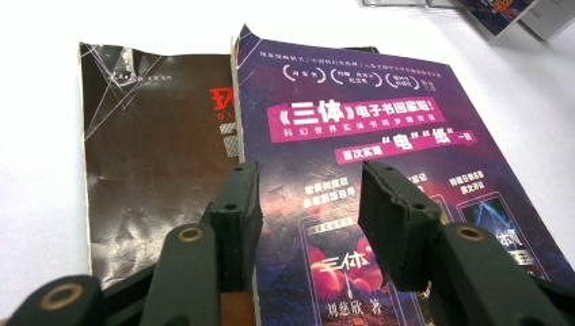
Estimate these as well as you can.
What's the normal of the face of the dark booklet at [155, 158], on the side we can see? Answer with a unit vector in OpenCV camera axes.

x=0.28, y=-0.48, z=-0.83

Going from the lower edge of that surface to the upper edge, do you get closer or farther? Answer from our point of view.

farther

